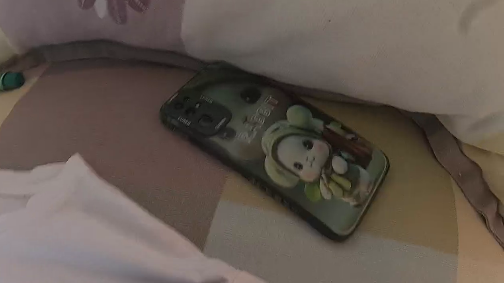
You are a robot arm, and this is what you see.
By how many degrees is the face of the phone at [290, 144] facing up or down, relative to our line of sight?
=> up by 36 degrees
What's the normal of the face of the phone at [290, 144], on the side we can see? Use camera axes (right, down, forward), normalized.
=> [0.02, -0.59, -0.81]
